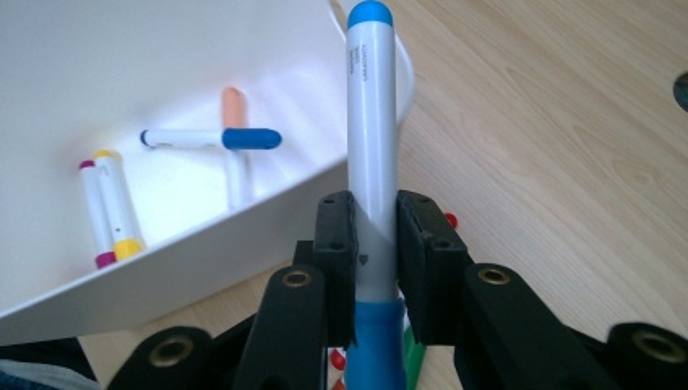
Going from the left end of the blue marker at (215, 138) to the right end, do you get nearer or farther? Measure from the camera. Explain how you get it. Ends: right (281, 138); left (140, 138)
Axis, left to right (right, down, forward): x=0.93, y=0.06, z=-0.36
Result: nearer
